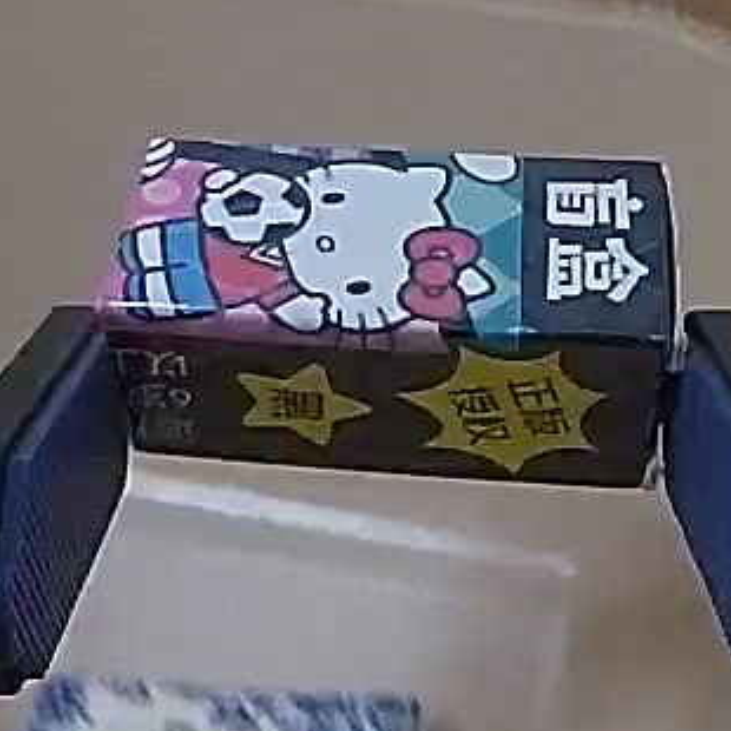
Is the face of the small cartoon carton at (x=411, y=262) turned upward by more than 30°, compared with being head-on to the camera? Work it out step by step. Normal (right, down, forward): x=-0.03, y=-0.65, z=-0.76
Result: Yep
